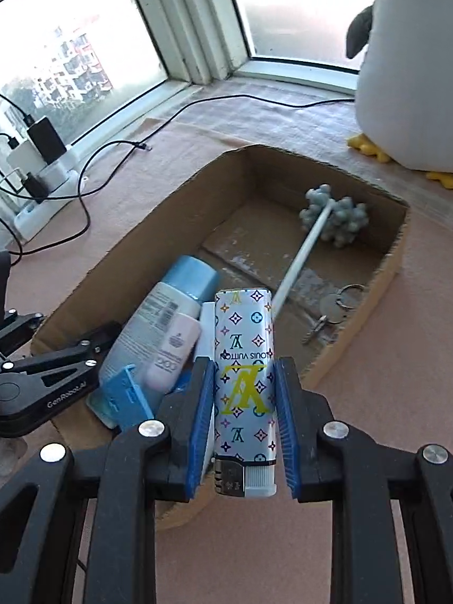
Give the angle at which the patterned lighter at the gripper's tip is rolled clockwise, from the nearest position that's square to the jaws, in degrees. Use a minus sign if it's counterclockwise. 1
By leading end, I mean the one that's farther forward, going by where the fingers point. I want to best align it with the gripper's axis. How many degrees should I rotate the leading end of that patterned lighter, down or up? Turn it down by 53 degrees
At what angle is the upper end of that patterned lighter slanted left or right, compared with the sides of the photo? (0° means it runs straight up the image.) Right by 1 degree
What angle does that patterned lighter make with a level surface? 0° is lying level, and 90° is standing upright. 11 degrees
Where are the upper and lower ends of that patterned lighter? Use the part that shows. (x=246, y=288) and (x=243, y=497)
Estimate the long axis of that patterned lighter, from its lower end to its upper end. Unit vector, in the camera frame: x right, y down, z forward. [0.03, -0.95, 0.31]
